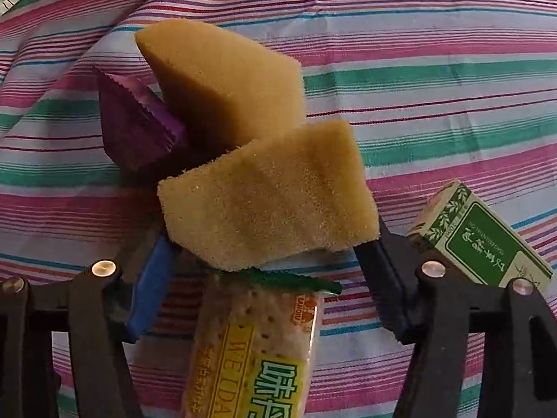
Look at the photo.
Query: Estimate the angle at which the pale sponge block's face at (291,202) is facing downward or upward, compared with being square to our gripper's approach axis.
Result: 22° up
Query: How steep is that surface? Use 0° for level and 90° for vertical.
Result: 22°
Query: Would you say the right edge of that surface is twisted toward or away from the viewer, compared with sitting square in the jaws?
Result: Toward
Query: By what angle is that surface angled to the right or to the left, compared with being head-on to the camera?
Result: 8° left
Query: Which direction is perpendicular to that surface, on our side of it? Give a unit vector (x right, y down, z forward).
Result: x=-0.18, y=0.15, z=-0.97
